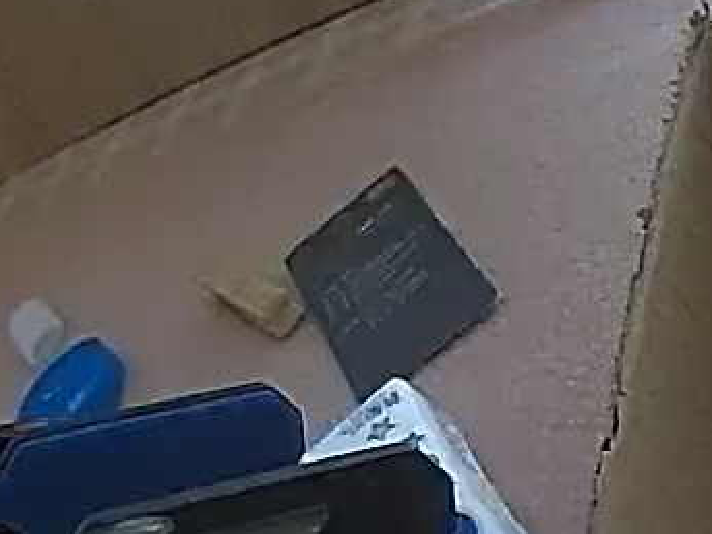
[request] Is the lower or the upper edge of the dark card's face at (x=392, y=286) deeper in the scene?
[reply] the upper edge
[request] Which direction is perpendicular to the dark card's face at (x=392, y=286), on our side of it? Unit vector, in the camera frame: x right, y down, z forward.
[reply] x=-0.60, y=-0.61, z=-0.52
